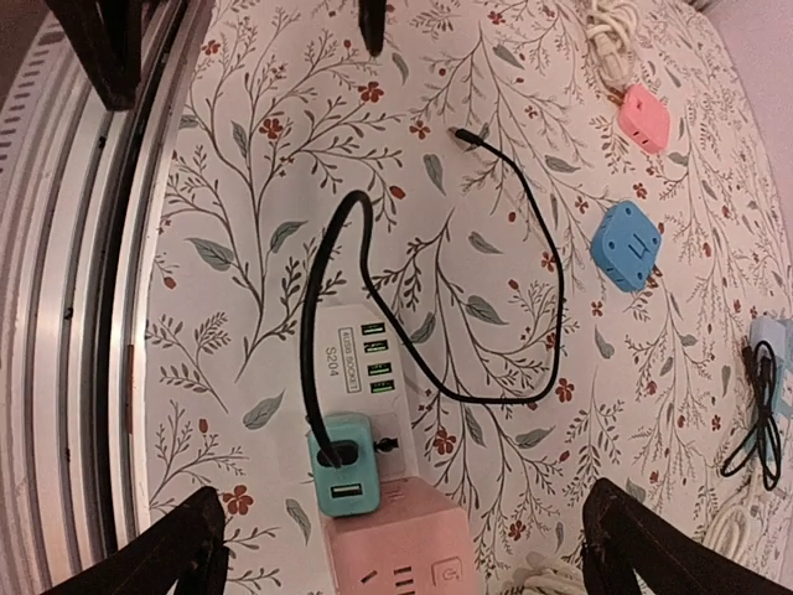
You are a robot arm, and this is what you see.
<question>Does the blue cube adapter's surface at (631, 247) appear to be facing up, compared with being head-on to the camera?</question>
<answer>yep</answer>
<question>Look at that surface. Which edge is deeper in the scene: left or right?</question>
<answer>the right edge</answer>
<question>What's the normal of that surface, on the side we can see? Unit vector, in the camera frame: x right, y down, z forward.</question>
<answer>[0.23, -0.16, -0.96]</answer>
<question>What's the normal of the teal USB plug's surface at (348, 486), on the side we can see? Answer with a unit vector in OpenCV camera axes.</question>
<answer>[0.10, -0.17, -0.98]</answer>
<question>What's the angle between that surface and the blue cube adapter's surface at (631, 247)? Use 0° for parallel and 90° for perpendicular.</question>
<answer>8 degrees</answer>
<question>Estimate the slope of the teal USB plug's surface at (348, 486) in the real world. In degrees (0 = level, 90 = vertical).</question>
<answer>8 degrees</answer>
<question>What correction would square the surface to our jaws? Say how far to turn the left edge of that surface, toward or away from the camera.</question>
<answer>turn it away from the camera by 6 degrees</answer>
